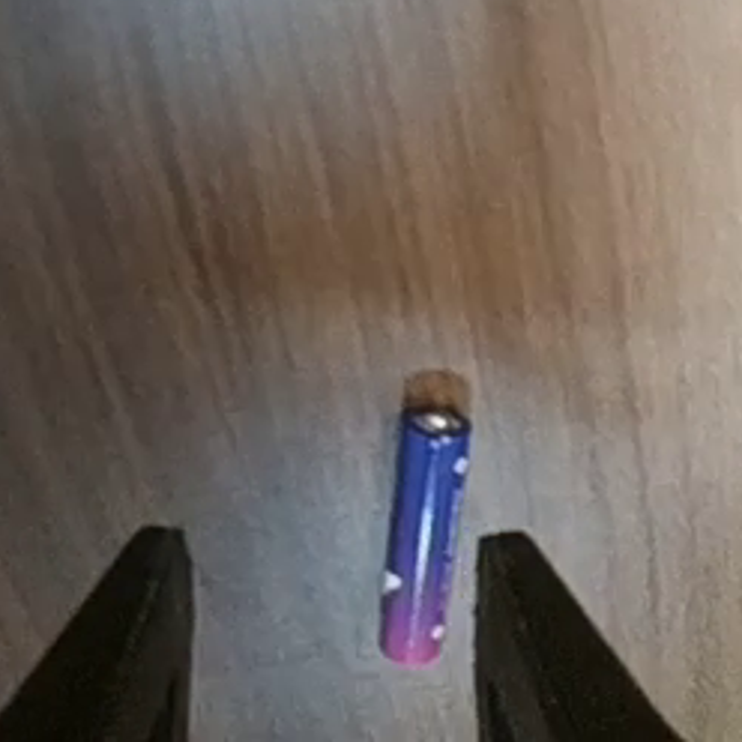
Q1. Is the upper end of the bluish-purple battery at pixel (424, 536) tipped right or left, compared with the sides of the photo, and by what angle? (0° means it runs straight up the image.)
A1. 7 degrees right

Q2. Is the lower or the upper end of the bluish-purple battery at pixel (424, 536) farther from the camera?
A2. lower

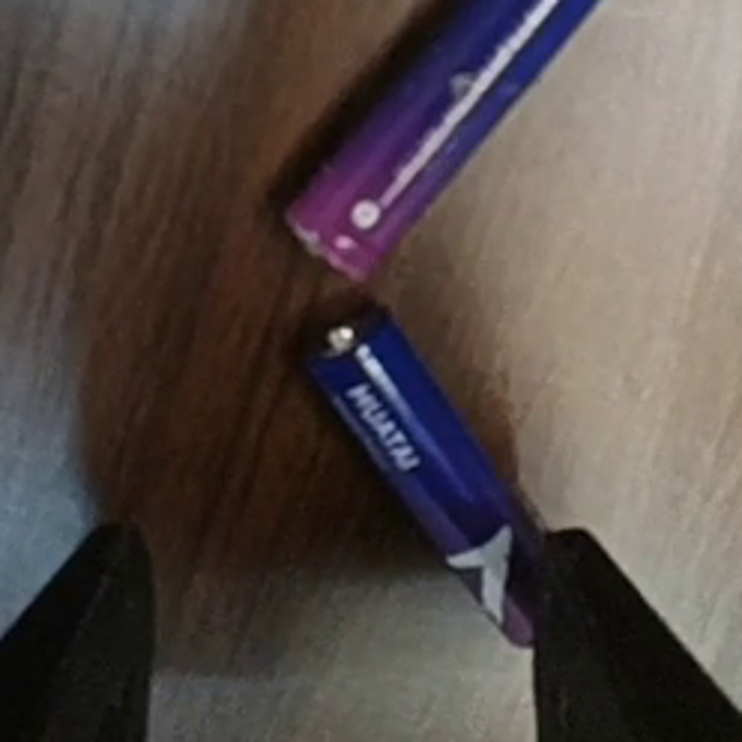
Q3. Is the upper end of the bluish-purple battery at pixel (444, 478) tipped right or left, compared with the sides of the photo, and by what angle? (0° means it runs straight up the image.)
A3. 33 degrees left

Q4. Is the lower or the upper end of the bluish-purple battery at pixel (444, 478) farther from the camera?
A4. lower

